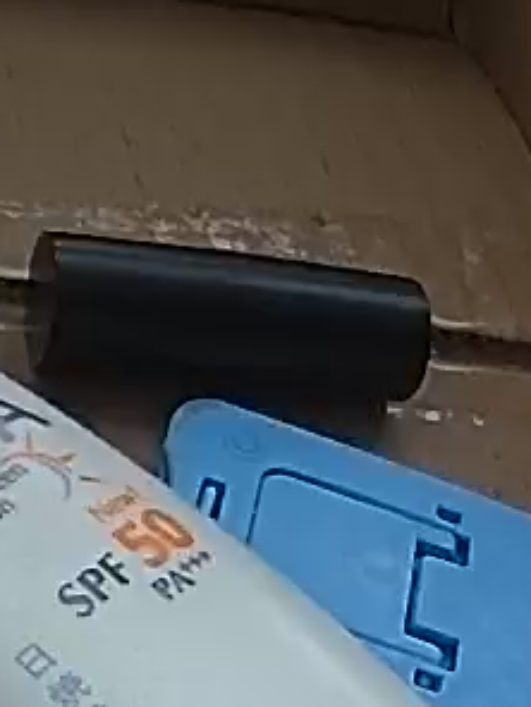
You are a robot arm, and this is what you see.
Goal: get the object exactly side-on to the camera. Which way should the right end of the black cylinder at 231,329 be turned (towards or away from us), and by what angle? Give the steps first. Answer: Ends: right 436,364; left 24,300
Axis, left to right (right, down, forward): (0.92, 0.12, 0.38)
Result: turn it 21 deg towards us
